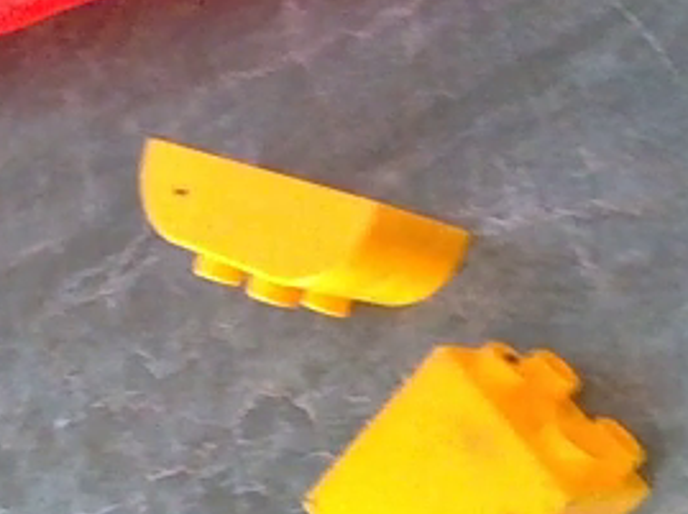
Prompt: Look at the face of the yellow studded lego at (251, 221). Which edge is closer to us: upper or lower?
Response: The lower edge

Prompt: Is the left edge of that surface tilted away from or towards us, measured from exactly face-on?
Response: Away

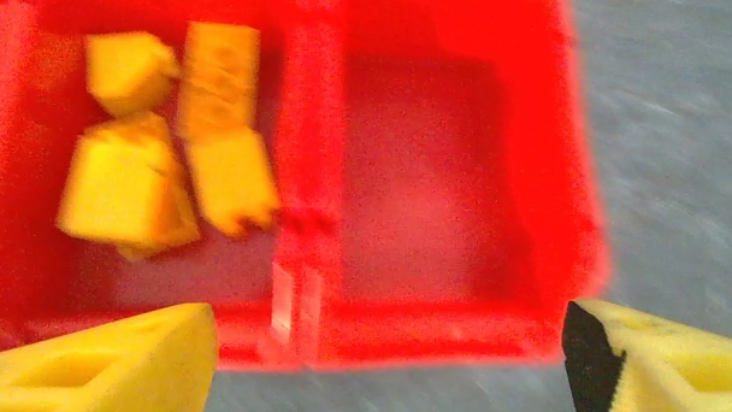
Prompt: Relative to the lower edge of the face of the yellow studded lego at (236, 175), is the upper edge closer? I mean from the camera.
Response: No

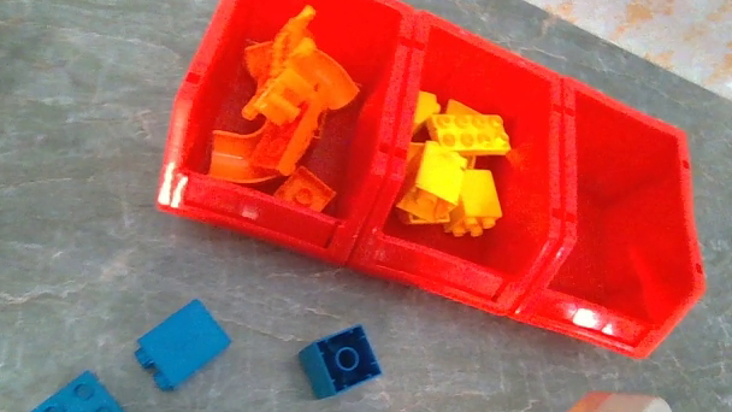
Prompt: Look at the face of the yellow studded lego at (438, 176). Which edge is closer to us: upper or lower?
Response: The lower edge

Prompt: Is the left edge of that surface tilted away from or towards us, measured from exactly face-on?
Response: Towards

